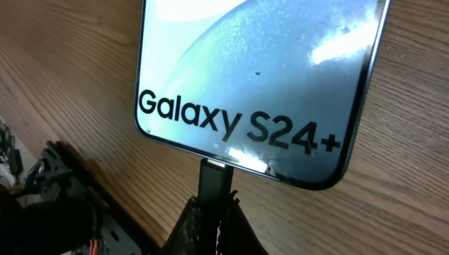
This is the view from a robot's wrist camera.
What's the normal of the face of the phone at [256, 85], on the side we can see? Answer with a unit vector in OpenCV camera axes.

[-0.35, 0.09, -0.93]

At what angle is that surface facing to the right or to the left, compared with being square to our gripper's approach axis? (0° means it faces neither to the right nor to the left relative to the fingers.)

23° to the left

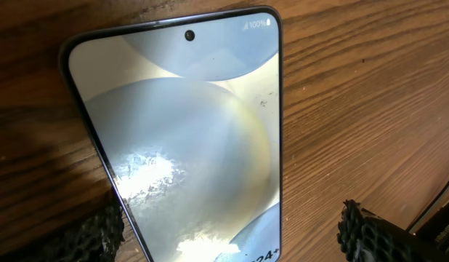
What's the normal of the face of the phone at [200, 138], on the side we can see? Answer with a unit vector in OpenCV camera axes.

[0.45, 0.37, -0.82]

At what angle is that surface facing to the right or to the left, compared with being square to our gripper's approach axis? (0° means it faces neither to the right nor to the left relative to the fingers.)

29° to the right

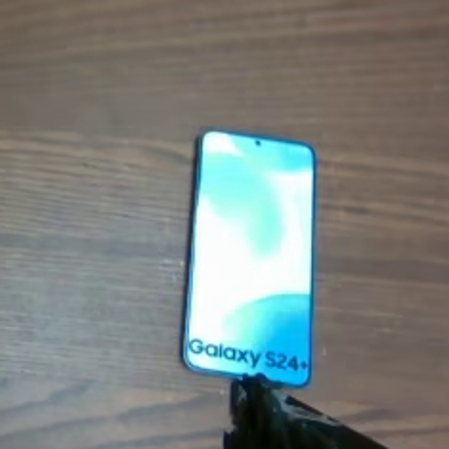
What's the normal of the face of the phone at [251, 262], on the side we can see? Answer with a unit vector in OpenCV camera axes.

[0.33, -0.24, -0.91]

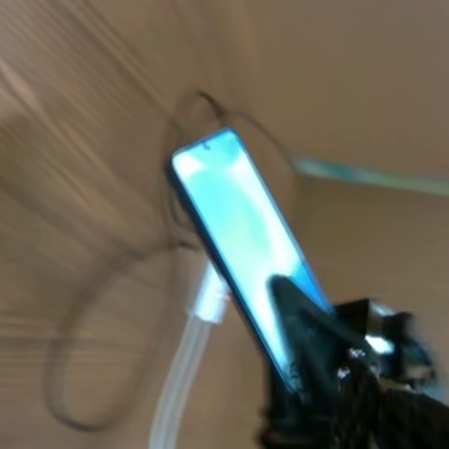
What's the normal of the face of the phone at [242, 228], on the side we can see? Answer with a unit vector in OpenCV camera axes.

[0.69, -0.23, -0.69]

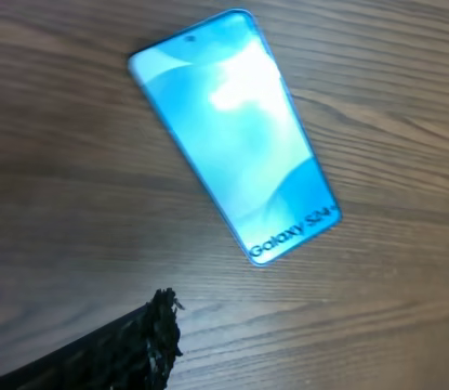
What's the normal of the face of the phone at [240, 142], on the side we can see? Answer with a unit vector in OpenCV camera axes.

[0.07, 0.27, -0.96]

